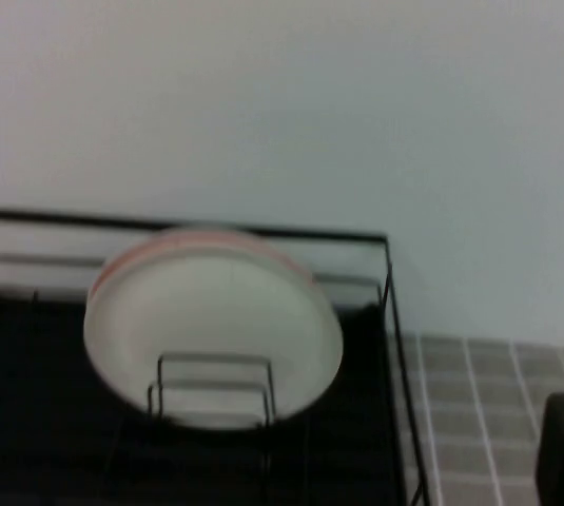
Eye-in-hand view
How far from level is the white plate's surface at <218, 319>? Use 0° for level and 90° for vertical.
79°
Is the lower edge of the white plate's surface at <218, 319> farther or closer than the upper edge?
farther
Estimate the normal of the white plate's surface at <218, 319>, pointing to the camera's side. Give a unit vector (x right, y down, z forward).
(-0.04, 0.44, -0.90)
